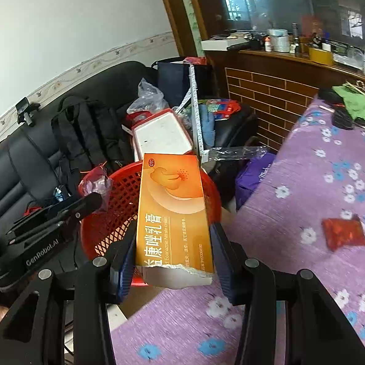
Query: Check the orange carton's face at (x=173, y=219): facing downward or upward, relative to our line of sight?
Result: up
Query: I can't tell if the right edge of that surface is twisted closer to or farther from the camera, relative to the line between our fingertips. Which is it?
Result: farther
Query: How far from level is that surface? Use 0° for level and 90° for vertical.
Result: 22°
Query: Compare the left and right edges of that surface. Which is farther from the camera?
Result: right
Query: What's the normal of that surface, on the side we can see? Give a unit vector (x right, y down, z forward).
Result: [0.18, -0.68, -0.71]
